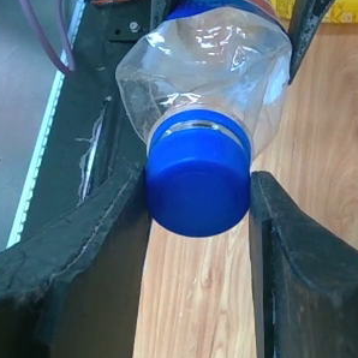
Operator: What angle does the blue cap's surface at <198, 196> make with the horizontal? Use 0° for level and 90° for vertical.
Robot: 57°
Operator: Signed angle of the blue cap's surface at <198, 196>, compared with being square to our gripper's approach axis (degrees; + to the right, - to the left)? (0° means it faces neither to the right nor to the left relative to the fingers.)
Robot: 4
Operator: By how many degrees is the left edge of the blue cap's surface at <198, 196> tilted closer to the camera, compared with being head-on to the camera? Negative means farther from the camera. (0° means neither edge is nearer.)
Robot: 2
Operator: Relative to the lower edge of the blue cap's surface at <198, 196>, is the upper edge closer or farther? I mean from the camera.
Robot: closer
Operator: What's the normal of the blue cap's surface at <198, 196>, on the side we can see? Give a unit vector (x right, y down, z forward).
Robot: x=-0.01, y=0.59, z=-0.81
